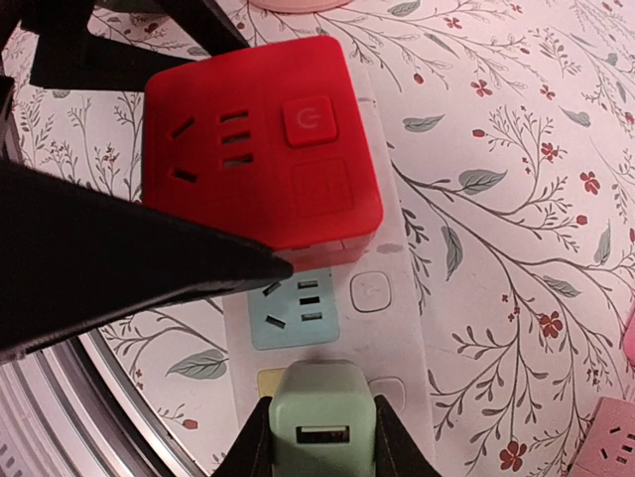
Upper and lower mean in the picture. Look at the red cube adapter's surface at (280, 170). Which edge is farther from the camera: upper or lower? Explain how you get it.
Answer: Normal (right, down, forward): [-0.03, -0.17, -0.98]
Result: the upper edge
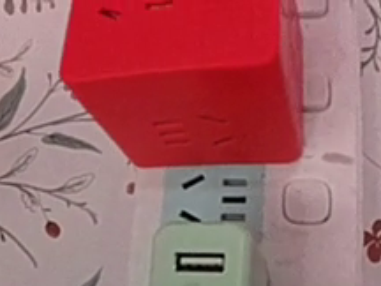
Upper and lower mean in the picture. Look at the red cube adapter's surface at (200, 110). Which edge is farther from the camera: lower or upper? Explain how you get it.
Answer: Normal (right, down, forward): [-0.02, 0.89, -0.45]
Result: the lower edge
